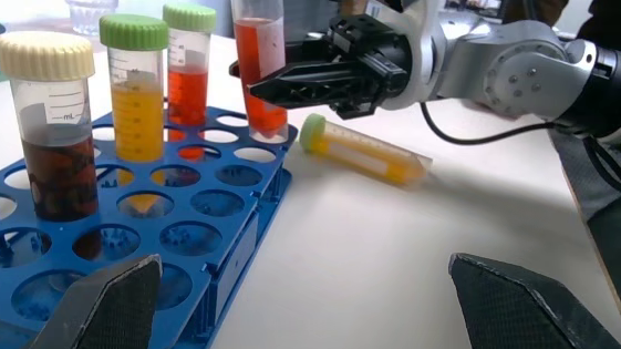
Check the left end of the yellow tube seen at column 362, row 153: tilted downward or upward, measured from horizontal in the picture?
up

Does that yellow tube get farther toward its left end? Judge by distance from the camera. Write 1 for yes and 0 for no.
1

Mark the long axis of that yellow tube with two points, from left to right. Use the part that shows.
column 301, row 130 and column 424, row 177

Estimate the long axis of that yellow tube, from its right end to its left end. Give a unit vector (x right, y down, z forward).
x=-0.89, y=-0.37, z=0.27

